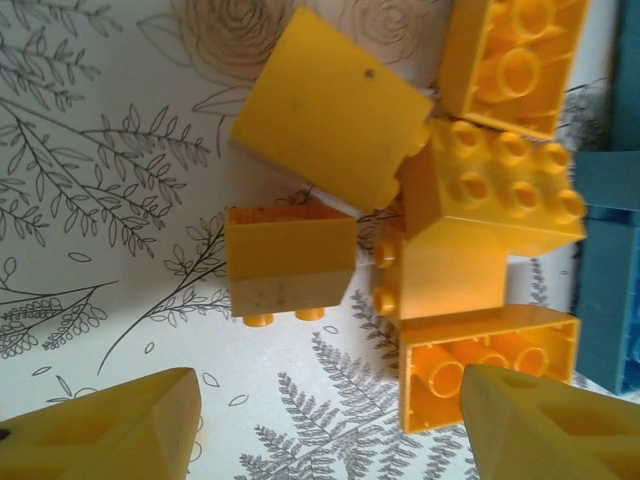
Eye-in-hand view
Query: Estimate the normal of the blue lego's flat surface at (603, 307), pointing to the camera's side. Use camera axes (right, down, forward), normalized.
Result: x=-0.96, y=0.10, z=-0.26
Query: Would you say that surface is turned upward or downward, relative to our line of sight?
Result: Down.
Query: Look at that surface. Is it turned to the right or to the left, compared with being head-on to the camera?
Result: Left.
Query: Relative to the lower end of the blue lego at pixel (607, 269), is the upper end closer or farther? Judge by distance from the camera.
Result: Closer.
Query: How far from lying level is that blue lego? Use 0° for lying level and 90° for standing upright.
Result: 3°.
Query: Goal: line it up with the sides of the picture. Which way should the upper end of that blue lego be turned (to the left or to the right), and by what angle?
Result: Turn it 1° left.
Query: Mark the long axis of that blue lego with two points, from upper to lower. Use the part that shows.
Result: (608, 150) and (605, 391)
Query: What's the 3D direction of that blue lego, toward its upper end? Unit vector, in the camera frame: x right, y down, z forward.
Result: x=-0.11, y=-0.98, z=-0.17
